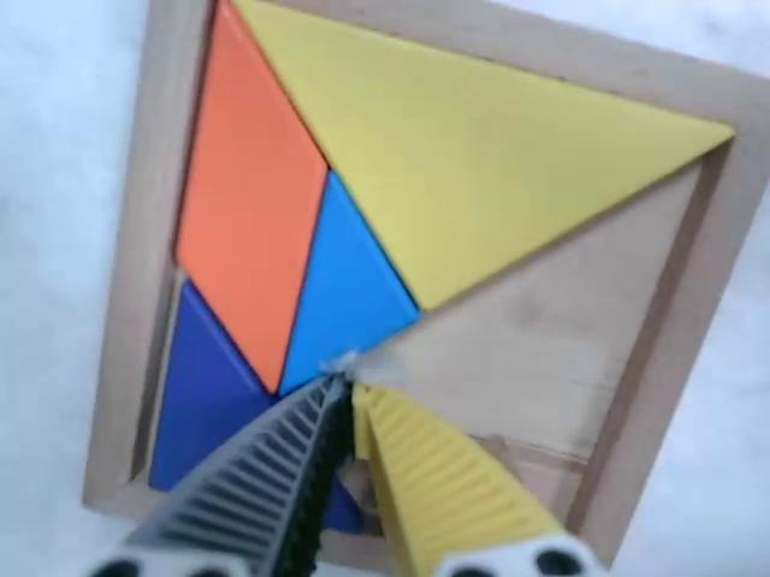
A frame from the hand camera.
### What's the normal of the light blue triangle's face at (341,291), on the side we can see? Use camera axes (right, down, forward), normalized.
(-0.04, 0.24, -0.97)

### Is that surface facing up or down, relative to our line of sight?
down

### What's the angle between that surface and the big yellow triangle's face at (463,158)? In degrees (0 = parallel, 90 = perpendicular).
4 degrees

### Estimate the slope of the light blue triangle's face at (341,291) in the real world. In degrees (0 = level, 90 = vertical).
3 degrees

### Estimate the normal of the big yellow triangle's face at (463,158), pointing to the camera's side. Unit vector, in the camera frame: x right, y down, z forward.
(0.00, 0.19, -0.98)

